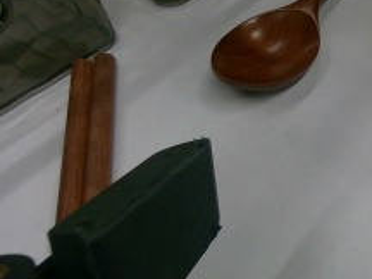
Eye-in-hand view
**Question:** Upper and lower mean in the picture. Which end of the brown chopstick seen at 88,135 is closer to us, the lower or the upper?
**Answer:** lower

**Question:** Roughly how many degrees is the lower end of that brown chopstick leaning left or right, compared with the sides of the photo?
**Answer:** 6 degrees left

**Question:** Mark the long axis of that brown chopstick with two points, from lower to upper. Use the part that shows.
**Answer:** 78,220 and 97,52

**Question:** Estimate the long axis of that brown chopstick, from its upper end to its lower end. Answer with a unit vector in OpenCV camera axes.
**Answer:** x=0.05, y=0.80, z=-0.60

